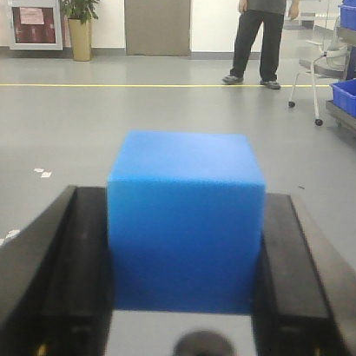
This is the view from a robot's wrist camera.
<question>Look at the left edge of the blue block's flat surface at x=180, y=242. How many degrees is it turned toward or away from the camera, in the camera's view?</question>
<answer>3° away from the camera.</answer>
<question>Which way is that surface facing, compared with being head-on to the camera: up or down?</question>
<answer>Down.</answer>
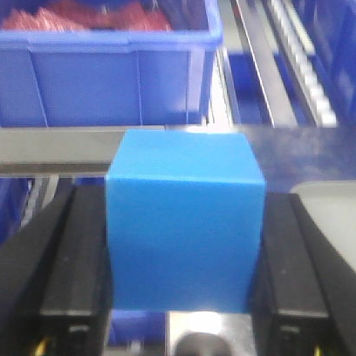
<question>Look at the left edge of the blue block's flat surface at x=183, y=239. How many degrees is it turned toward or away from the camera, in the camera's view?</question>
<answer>1° away from the camera.</answer>
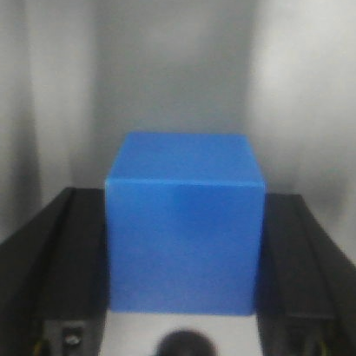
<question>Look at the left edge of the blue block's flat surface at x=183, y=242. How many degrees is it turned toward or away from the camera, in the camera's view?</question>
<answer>0°.</answer>
